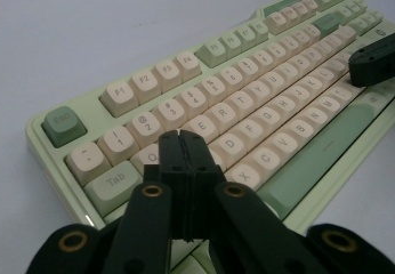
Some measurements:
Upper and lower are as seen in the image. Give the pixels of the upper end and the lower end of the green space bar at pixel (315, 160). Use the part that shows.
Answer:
(369, 105) and (268, 207)
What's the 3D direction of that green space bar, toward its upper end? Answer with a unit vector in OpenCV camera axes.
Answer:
(0.70, -0.47, 0.54)
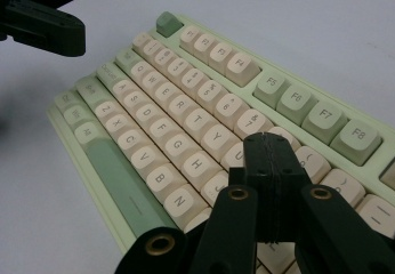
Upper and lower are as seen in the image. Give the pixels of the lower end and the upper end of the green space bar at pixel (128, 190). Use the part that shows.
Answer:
(162, 238) and (94, 141)
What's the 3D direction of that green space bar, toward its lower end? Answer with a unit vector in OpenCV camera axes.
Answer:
(0.58, 0.53, -0.62)
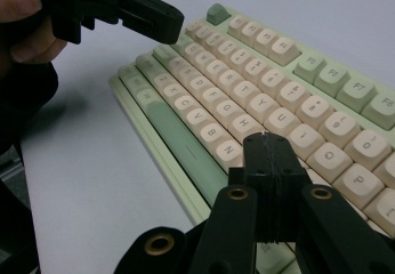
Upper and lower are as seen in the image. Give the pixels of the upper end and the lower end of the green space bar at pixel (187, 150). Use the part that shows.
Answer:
(151, 104) and (223, 195)
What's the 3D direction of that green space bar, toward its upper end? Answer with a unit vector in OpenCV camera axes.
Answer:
(-0.49, -0.58, 0.65)
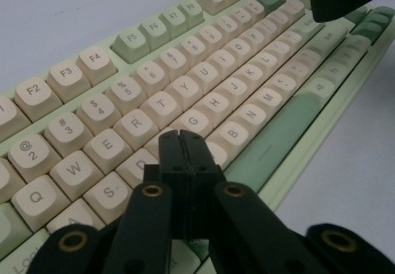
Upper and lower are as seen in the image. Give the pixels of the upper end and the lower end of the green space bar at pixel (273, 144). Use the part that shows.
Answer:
(314, 97) and (236, 187)
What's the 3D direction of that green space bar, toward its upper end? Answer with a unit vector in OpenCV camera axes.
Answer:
(0.62, -0.56, 0.56)
